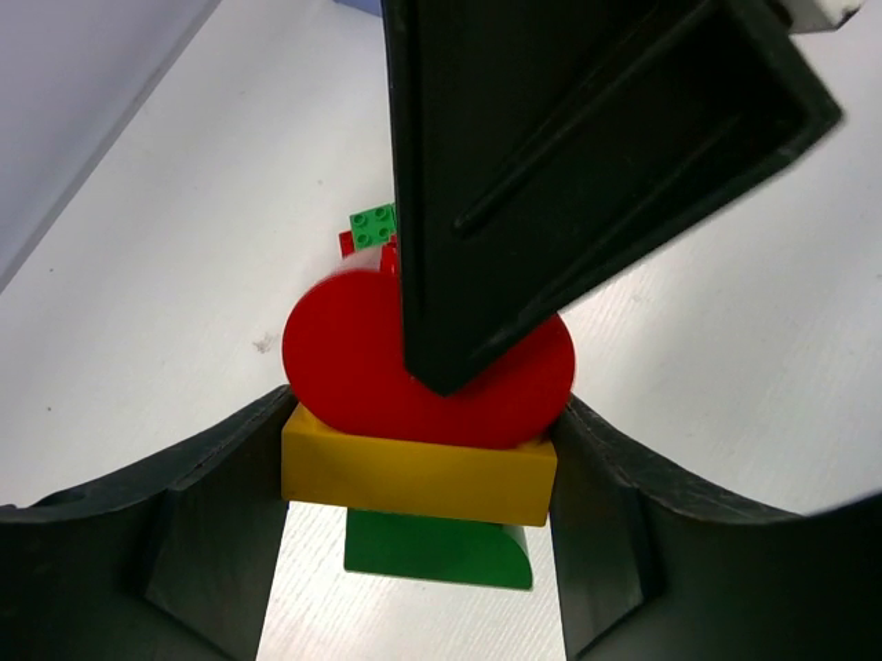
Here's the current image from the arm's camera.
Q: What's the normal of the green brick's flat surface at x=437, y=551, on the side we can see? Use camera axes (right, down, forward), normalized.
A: (-0.05, -0.01, -1.00)
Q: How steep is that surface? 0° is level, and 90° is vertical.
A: 17°
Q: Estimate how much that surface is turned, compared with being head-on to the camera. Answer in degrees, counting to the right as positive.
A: -3
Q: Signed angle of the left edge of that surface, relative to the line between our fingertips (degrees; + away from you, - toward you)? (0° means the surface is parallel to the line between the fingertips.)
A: 3
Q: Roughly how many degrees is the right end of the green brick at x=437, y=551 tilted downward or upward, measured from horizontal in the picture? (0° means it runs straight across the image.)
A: downward by 6°
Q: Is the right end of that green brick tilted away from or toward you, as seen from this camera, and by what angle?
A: toward me by 1°
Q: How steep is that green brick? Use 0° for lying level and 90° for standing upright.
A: 10°
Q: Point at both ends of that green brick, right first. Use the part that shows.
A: x=532, y=561 and x=343, y=540
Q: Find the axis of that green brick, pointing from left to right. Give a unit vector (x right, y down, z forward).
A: (1.00, 0.09, -0.05)
